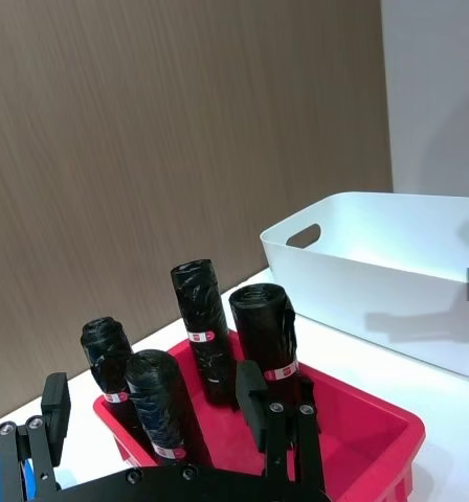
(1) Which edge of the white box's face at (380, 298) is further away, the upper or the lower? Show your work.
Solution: Normal (right, down, forward): x=-0.72, y=0.46, z=-0.52
Result: lower
